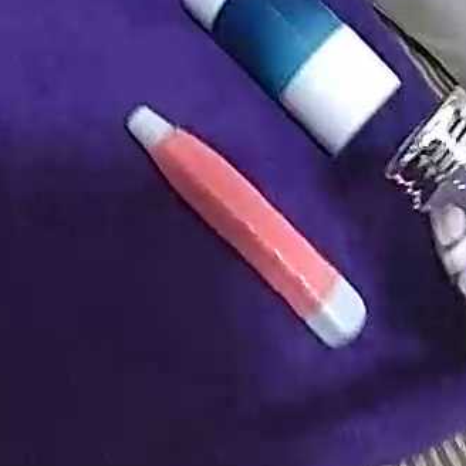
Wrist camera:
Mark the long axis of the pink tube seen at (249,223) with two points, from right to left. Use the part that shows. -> (358,336) and (133,114)
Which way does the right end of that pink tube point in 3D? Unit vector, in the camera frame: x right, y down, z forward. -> x=0.73, y=0.68, z=0.04
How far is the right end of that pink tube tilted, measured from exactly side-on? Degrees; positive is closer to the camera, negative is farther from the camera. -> -3
